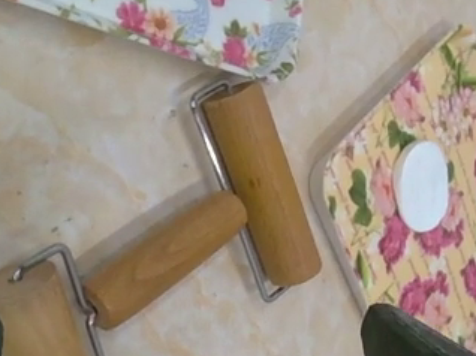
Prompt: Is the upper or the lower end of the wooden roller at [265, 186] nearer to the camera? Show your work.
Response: Ends: upper [230, 88]; lower [299, 283]
Axis, lower to upper (right, down, forward): [-0.33, -0.91, -0.23]
Result: The upper end.

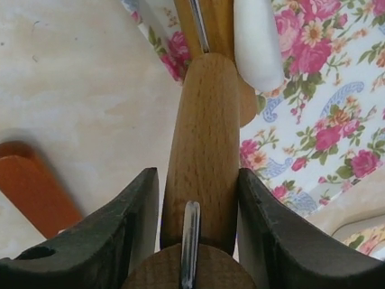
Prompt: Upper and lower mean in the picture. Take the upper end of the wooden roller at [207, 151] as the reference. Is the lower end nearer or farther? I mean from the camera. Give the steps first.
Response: Ends: lower [203, 253]; upper [210, 53]
Axis, upper to lower (right, down, forward): [-0.05, 0.74, -0.67]
Result: Nearer.

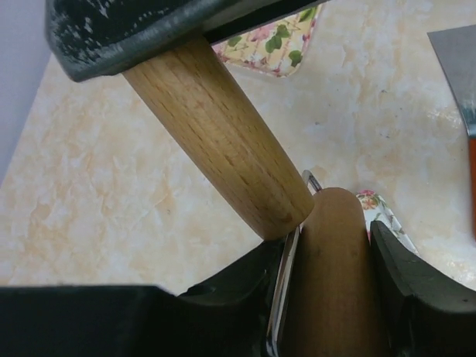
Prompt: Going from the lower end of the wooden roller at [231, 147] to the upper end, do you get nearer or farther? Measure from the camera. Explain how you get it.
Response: Ends: upper [160, 50]; lower [292, 229]
Axis, lower to upper (right, down, forward): [-0.58, -0.79, -0.22]
Result: Nearer.

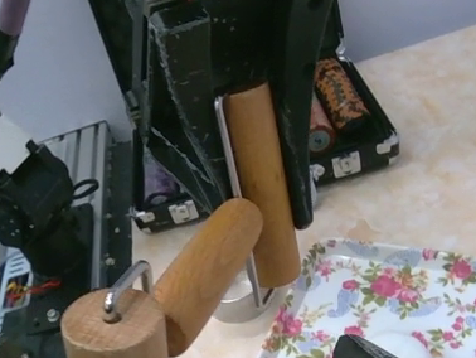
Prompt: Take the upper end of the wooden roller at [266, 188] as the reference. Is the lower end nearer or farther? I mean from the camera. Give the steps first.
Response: Ends: lower [288, 285]; upper [244, 88]
Axis, upper to lower (right, down, forward): [0.23, 0.92, 0.32]
Result: Farther.

